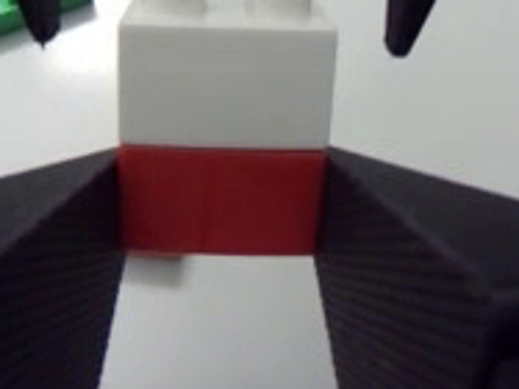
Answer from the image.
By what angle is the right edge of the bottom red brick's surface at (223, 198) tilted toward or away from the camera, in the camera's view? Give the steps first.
Normal (right, down, forward): [0.08, 0.52, -0.85]
Result: 2 deg away from the camera
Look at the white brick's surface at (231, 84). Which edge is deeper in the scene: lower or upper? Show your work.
Normal (right, down, forward): [0.05, 0.57, -0.82]
Result: the lower edge
